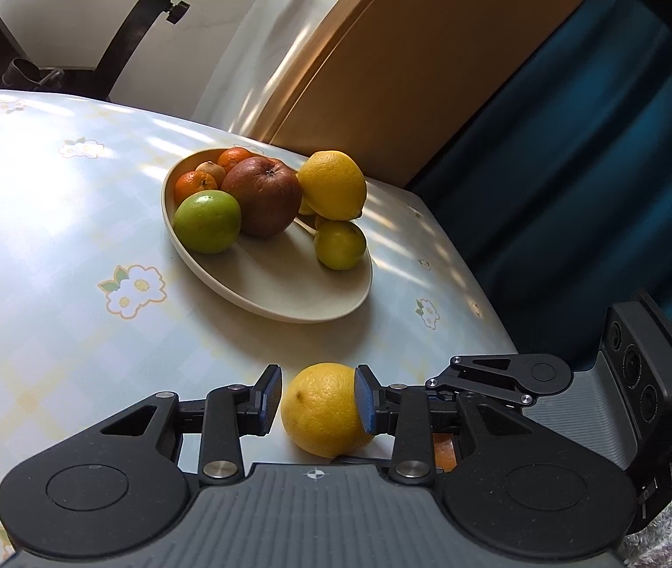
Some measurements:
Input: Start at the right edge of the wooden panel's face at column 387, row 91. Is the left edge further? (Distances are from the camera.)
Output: no
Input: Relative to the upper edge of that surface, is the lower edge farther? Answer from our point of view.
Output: yes
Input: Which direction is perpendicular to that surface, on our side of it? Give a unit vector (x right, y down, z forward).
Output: [0.33, 0.82, -0.47]
